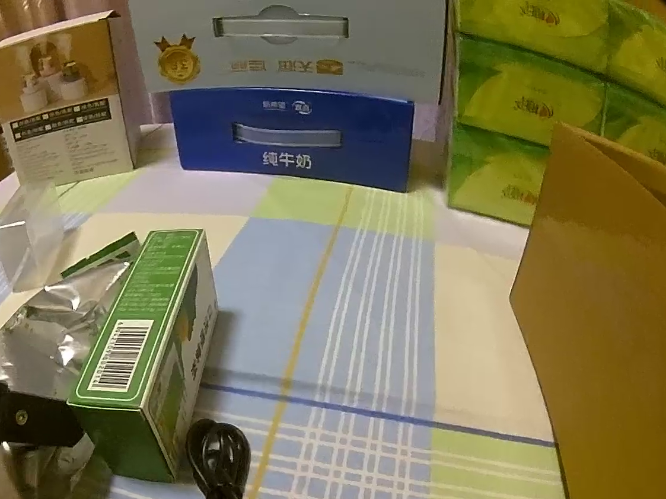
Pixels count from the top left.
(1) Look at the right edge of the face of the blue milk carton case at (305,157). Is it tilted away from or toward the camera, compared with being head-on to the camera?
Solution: toward the camera
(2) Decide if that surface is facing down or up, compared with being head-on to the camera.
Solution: down
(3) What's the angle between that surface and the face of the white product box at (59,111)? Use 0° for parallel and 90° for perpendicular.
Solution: 24°
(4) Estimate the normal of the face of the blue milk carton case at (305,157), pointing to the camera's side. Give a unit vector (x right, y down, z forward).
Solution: x=-0.17, y=0.47, z=-0.87
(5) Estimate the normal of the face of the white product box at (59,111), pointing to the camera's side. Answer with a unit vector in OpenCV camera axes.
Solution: x=0.25, y=0.53, z=-0.81
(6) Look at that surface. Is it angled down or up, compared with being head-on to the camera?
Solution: down
